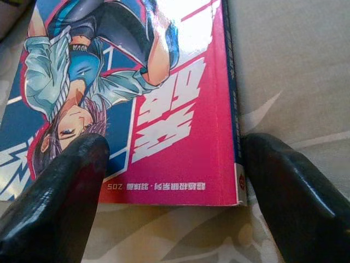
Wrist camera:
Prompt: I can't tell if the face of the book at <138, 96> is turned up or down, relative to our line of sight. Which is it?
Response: up

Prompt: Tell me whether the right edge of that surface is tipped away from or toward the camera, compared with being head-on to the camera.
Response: toward the camera

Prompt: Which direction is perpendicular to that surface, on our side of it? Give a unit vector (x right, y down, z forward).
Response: (-0.35, -0.31, -0.88)

